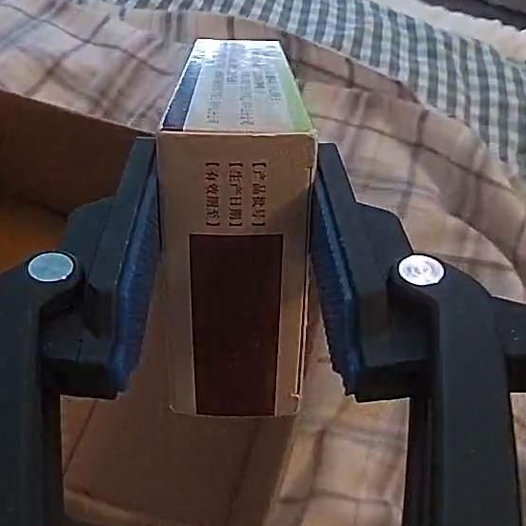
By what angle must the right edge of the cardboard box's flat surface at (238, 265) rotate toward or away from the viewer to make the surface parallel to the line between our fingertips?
0°.

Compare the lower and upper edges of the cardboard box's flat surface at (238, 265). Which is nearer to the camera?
Upper.

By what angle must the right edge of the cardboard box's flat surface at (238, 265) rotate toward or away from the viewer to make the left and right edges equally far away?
Turn it toward the viewer by 1°.

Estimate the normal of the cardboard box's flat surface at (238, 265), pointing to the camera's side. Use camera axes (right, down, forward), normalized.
(0.05, 0.47, -0.88)

